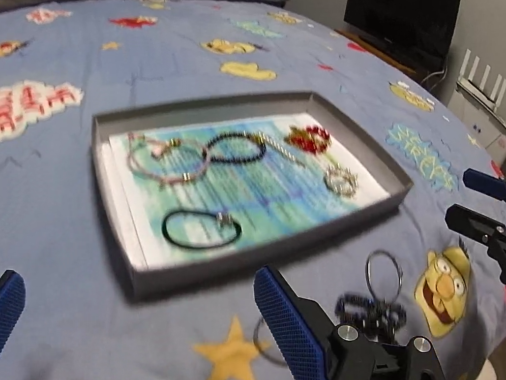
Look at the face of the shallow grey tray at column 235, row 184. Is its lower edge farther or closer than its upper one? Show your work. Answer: Normal (right, down, forward): (0.23, -0.72, -0.66)
Result: Closer.
